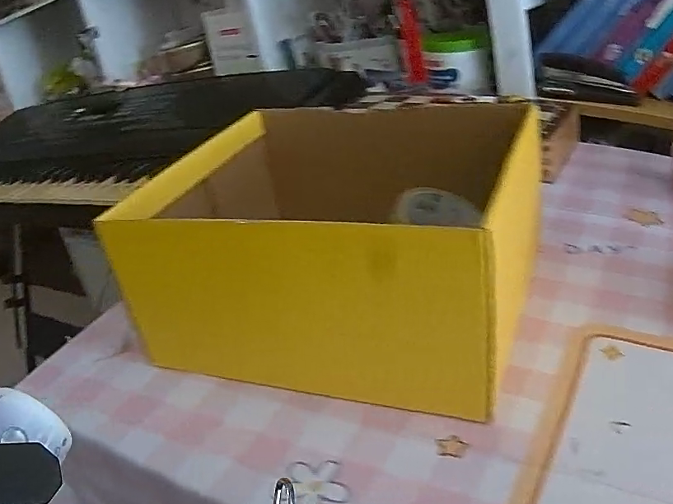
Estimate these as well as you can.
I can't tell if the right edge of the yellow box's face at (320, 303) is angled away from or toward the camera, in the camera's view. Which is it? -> toward the camera
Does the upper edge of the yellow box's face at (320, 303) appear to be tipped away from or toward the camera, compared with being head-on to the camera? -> toward the camera
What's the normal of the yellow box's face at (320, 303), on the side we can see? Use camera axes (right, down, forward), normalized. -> (-0.38, 0.49, -0.78)
